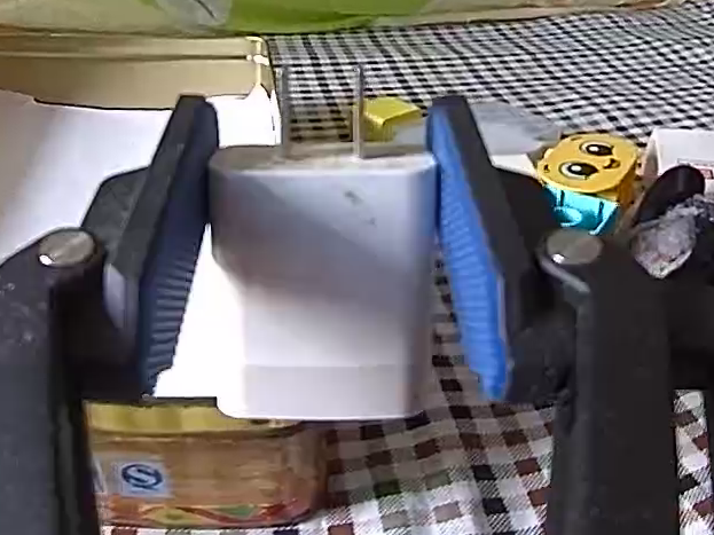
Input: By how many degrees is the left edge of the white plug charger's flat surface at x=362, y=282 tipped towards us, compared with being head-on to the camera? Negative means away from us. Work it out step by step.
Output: Normal (right, down, forward): (0.11, 0.36, -0.93)
Result: 8
